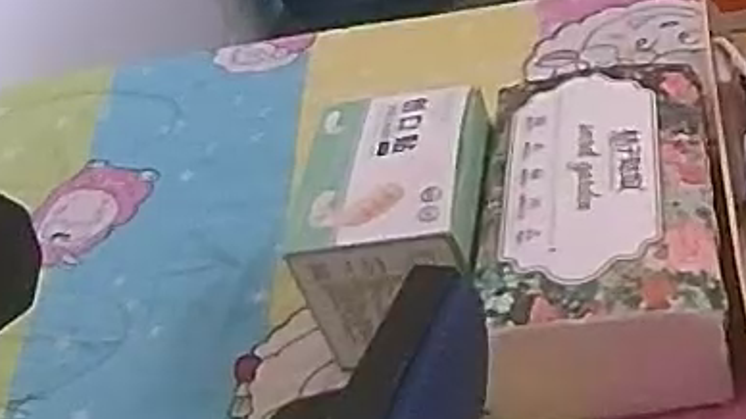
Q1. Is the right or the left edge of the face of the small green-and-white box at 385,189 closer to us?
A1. the right edge

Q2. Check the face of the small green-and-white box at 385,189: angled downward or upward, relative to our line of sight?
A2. upward

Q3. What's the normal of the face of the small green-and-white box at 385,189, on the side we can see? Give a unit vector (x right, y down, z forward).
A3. [-0.35, -0.71, -0.61]

